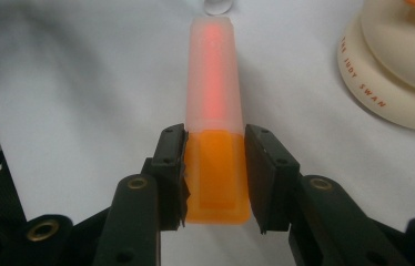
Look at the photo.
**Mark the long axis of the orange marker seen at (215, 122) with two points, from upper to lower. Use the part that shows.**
(209, 17) and (220, 223)

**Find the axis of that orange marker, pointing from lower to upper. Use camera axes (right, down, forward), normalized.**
x=-0.03, y=-0.87, z=0.50

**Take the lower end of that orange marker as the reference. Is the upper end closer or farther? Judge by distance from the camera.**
farther

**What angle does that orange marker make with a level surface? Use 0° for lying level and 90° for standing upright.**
8 degrees

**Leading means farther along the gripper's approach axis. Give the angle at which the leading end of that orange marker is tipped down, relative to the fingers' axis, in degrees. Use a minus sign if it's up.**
-42

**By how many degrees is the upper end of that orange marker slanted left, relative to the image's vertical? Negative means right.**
3

